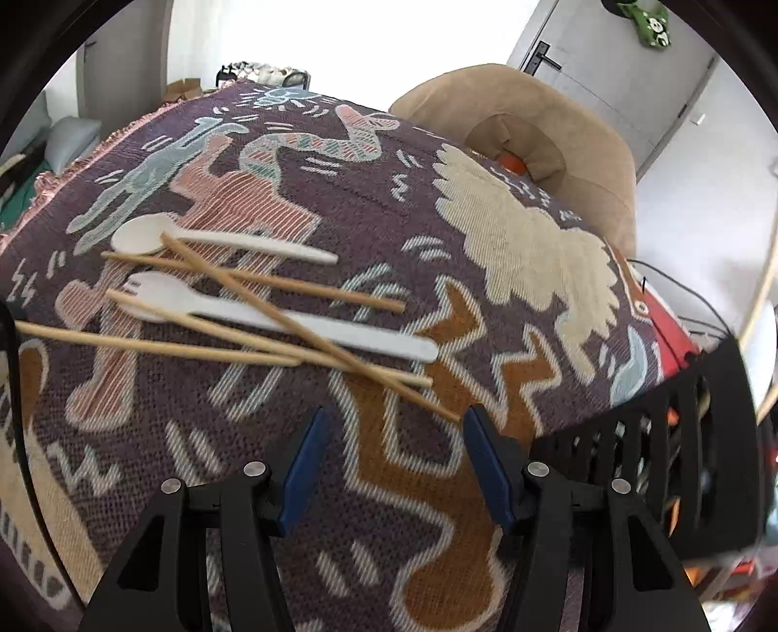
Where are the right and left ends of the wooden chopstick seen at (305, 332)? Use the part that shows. (458, 422) and (161, 235)
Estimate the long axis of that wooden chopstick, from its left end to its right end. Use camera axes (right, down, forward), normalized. x=0.86, y=0.51, z=0.00
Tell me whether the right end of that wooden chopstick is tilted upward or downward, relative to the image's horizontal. Downward
